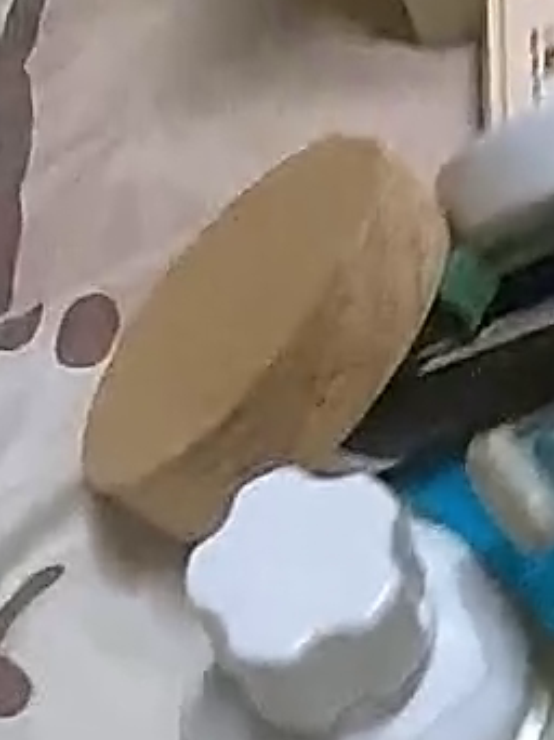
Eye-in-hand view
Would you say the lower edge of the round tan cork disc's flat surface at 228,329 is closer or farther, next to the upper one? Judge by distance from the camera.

Closer.

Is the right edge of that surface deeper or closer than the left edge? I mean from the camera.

Closer.

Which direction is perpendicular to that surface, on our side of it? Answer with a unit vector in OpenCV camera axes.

[-0.71, -0.58, -0.40]

